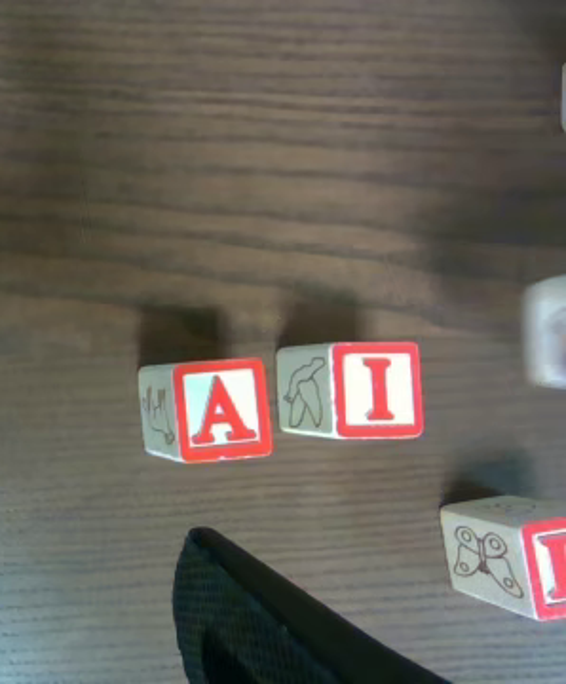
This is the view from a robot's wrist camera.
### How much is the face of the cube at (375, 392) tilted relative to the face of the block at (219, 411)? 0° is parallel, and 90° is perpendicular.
1°

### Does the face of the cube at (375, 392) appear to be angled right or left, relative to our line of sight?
right

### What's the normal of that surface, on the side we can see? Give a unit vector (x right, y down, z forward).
[0.53, -0.08, -0.85]

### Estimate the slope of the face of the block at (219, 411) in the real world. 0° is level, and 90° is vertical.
1°

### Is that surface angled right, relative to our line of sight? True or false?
true

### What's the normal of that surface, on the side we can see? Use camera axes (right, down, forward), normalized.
[0.52, -0.07, -0.85]

